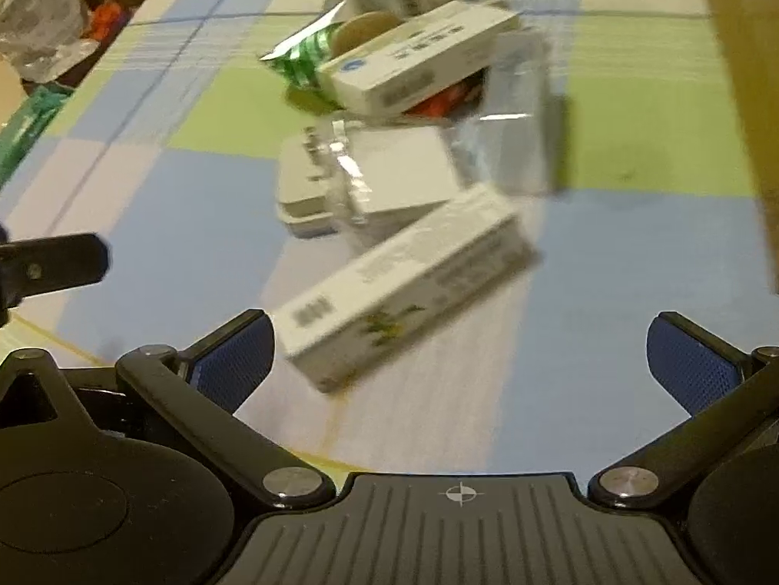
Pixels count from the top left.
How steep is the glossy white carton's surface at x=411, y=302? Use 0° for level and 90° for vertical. 84 deg.
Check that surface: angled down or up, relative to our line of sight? Down.
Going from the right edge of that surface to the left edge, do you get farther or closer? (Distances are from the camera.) Closer.
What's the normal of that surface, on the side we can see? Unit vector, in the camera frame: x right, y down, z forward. x=0.45, y=0.63, z=-0.63
